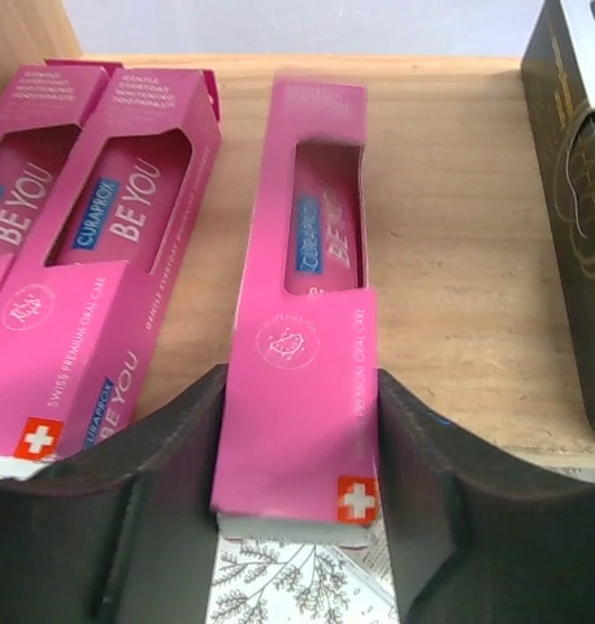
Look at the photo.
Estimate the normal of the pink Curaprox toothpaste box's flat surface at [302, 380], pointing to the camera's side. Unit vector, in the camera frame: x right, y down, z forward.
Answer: (-0.03, -0.55, -0.83)
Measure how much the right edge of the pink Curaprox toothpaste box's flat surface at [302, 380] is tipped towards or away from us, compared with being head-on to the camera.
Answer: 2° towards
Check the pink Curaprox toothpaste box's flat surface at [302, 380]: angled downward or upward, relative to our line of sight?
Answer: up
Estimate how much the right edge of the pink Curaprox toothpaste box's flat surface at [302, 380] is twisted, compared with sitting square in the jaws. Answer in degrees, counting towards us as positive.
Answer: 1
